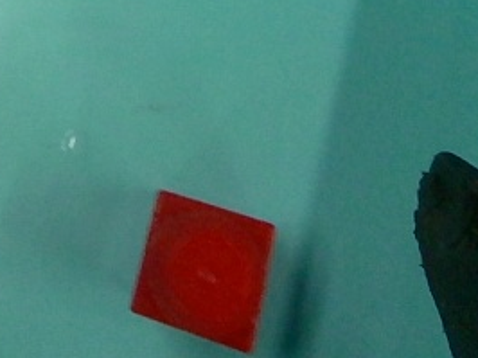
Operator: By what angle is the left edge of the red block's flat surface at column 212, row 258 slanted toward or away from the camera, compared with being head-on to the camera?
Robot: Away by 8°.
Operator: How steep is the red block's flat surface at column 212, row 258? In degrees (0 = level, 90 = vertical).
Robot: 12°.
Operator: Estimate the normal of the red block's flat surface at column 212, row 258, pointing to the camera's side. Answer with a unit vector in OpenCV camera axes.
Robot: (-0.11, -0.12, -0.99)
